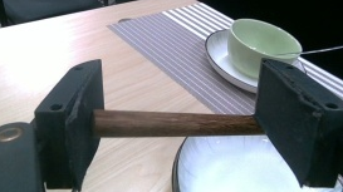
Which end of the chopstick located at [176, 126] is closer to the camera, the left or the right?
left

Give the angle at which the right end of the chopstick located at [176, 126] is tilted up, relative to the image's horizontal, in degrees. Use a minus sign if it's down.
-1

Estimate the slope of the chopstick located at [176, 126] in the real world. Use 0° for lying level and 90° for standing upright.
2 deg

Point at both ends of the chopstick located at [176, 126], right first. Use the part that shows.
[264, 127] and [93, 124]

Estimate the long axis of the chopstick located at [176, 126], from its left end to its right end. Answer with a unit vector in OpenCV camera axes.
[0.95, 0.04, 0.31]

